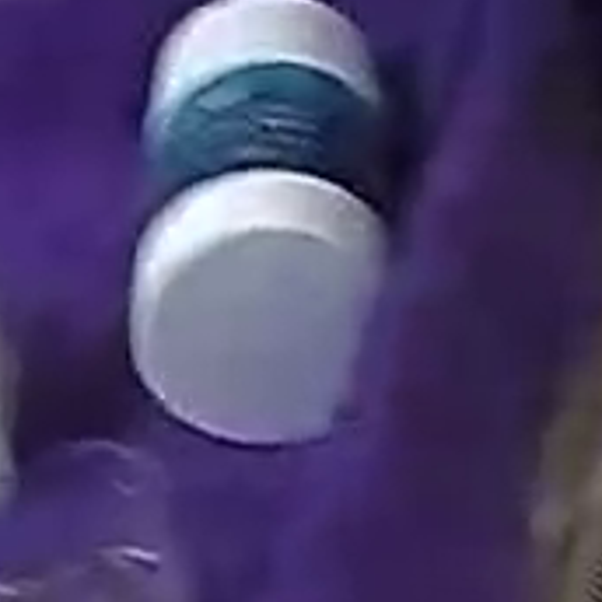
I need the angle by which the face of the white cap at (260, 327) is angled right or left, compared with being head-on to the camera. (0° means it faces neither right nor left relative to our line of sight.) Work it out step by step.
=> Normal (right, down, forward): [-0.01, 0.48, -0.88]
Result: 2° left
